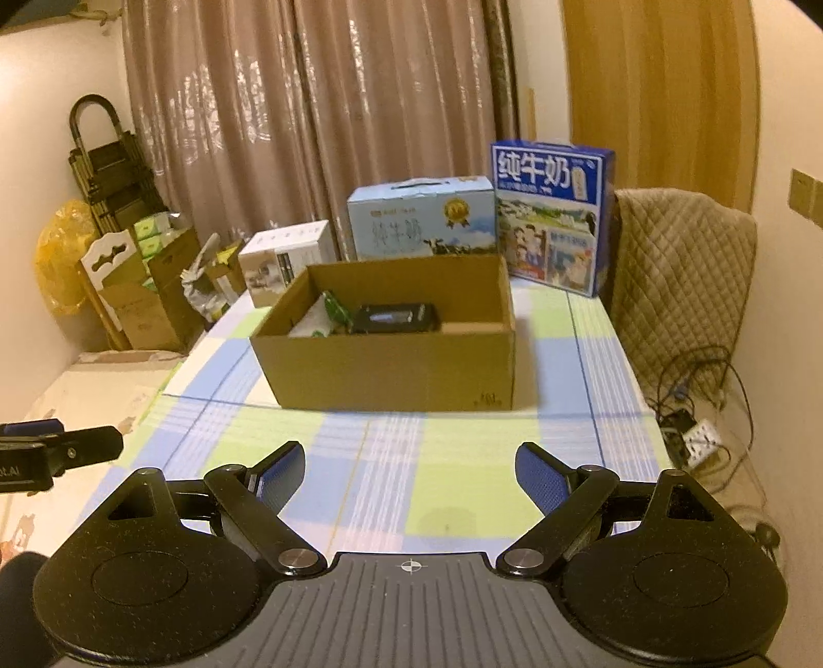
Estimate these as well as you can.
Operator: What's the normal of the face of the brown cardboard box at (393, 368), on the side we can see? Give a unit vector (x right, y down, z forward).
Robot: [-0.13, 0.59, -0.80]
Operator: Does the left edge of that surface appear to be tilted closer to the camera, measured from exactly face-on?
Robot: No.
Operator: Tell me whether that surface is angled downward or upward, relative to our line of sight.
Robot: Down.
